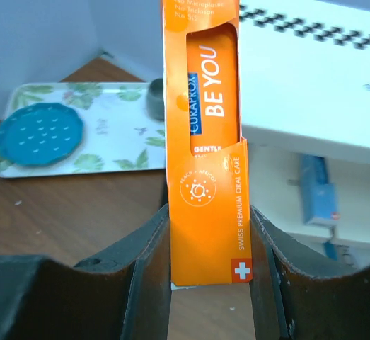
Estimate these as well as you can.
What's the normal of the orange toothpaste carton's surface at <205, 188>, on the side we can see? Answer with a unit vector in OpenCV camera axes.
(-0.04, -0.10, -0.99)
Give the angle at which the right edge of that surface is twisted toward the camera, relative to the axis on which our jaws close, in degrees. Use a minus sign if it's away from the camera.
-4
